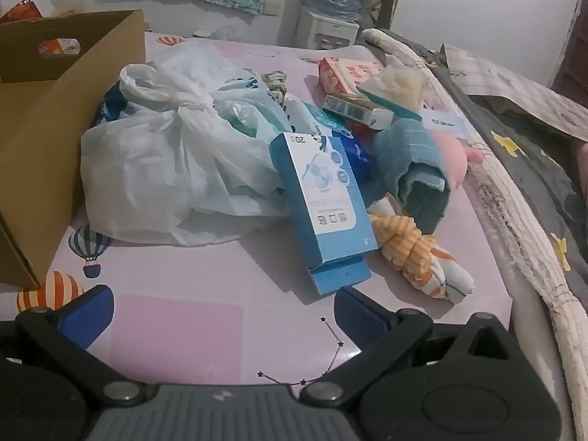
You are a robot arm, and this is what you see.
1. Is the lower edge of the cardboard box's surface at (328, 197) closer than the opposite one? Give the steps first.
Normal (right, down, forward): x=0.57, y=-0.33, z=-0.75
Result: yes
